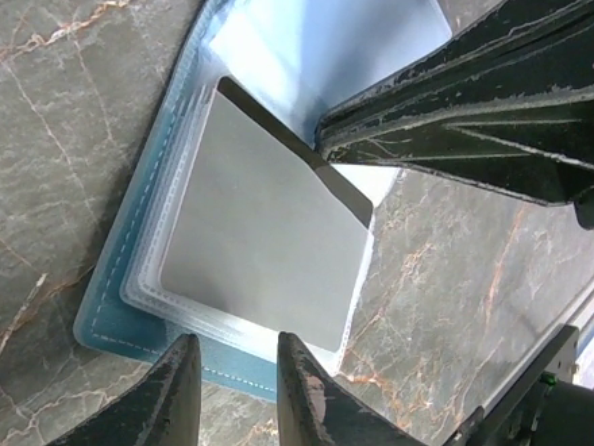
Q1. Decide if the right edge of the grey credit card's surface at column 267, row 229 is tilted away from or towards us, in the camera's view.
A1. away

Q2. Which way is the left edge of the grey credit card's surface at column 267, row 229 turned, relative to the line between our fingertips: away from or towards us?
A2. towards

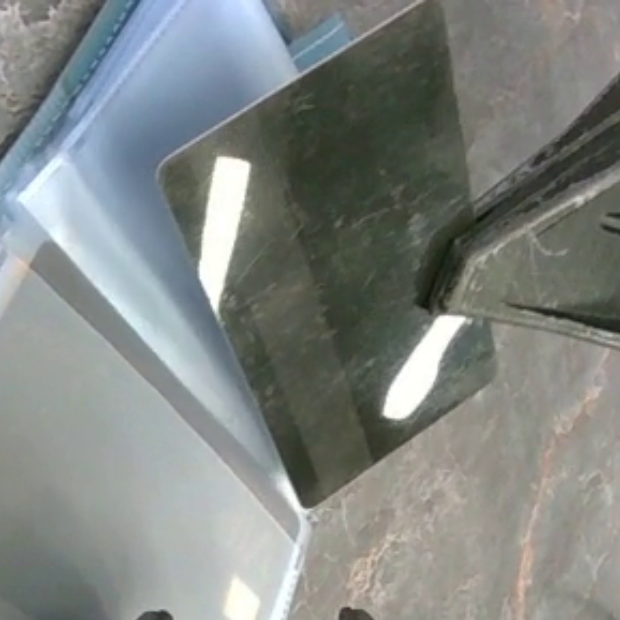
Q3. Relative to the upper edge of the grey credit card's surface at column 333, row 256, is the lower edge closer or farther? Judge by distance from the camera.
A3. farther

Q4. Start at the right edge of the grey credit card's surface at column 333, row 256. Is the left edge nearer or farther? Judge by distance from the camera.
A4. nearer

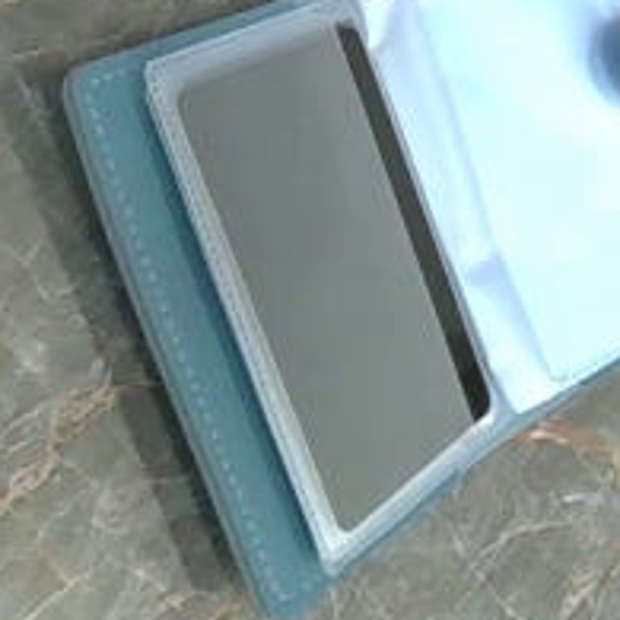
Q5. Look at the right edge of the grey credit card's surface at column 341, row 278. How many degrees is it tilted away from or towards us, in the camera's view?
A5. 44 degrees away

